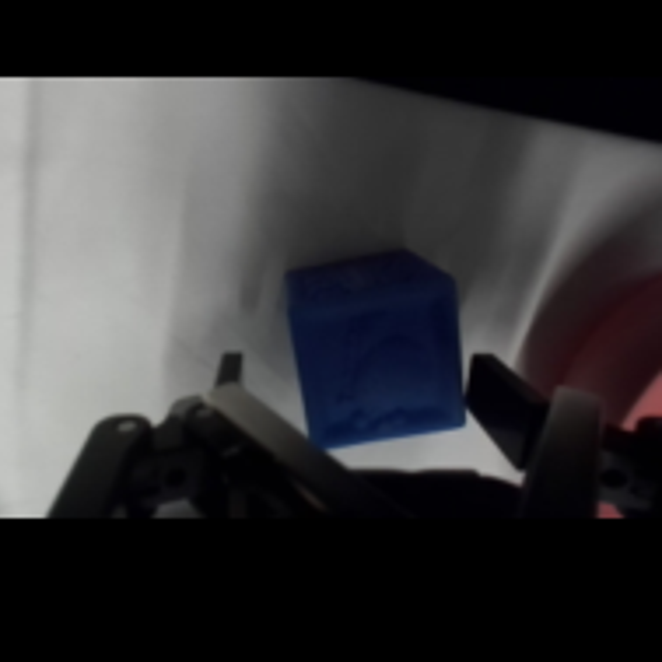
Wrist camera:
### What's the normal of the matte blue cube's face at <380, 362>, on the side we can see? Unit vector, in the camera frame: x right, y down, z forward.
(0.10, 0.32, -0.94)

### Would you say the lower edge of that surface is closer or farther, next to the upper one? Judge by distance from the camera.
farther

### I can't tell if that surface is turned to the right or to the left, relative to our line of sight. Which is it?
right

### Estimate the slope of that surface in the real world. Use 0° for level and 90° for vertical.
2 degrees

